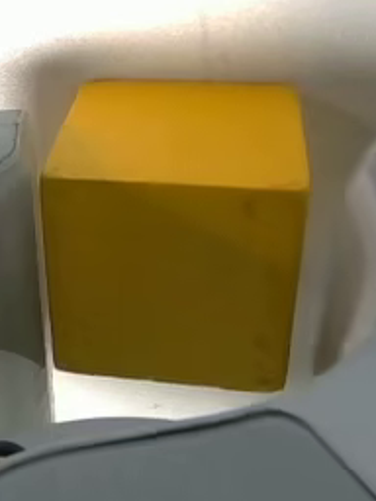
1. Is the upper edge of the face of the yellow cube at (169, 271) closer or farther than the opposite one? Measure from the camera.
Closer.
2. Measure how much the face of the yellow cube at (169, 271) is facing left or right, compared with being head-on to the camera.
Left by 3 degrees.
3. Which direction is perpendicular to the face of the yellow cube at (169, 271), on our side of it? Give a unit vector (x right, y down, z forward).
(-0.03, 0.51, -0.86)
